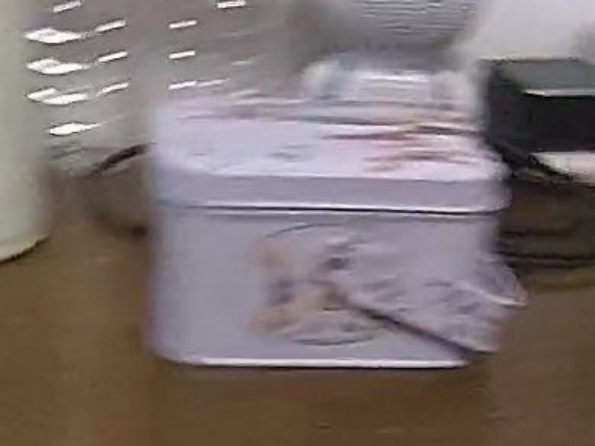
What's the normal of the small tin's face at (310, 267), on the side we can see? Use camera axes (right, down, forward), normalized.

[0.11, 0.32, -0.94]

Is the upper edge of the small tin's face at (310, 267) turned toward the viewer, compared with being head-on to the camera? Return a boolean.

true

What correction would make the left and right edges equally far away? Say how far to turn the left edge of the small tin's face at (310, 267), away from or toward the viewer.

turn it away from the viewer by 7°

